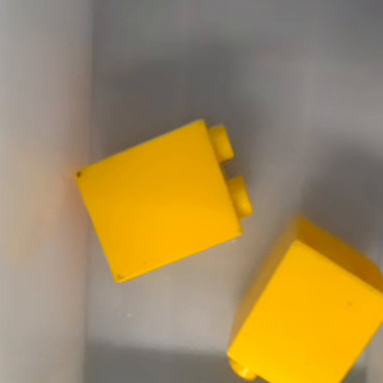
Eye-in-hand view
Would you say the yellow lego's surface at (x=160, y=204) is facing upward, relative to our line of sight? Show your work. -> Normal (right, down, forward): [-0.05, 0.13, -0.99]
Result: no
